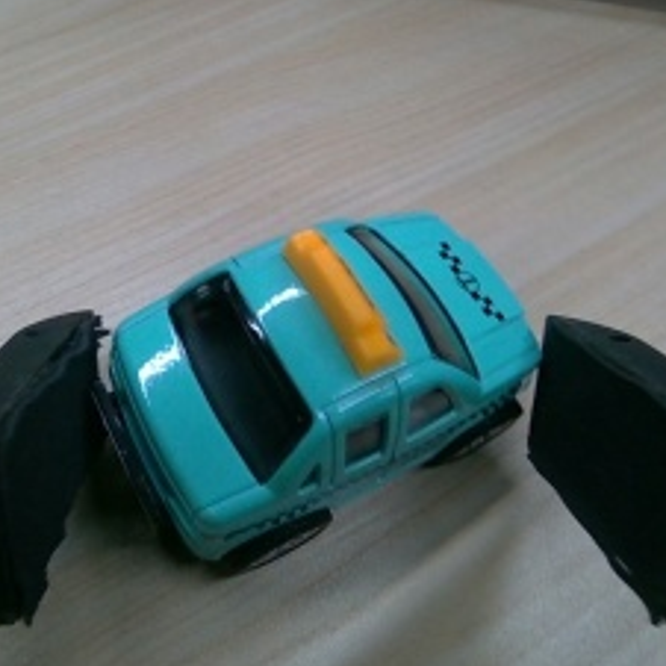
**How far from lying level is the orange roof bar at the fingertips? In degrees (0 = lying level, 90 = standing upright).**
0 degrees

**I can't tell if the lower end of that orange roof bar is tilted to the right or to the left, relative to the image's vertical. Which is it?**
right

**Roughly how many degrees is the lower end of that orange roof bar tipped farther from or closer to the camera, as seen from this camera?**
closer by 22 degrees

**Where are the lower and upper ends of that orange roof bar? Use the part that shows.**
(386,367) and (297,233)

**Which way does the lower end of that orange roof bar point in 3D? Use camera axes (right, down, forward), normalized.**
x=0.50, y=0.79, z=-0.34

